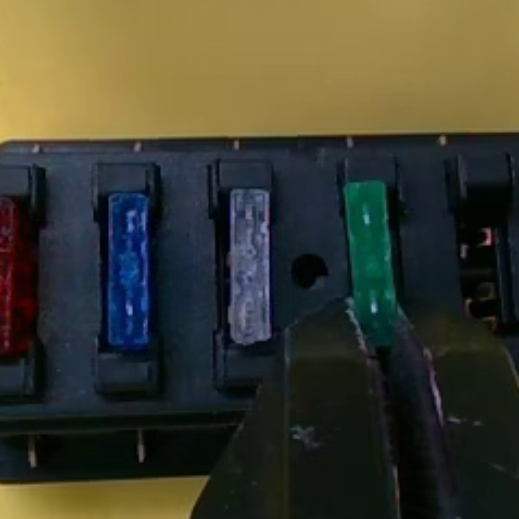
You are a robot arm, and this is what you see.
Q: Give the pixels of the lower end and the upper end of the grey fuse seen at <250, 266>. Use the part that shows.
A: <249, 346> and <250, 187>
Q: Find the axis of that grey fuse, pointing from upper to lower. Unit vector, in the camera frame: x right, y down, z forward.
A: [0.00, 0.98, -0.21]
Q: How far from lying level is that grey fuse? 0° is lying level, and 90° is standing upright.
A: 0 degrees
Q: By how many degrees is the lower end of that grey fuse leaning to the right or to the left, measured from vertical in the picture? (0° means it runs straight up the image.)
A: 0 degrees
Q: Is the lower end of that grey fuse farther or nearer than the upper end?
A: Nearer
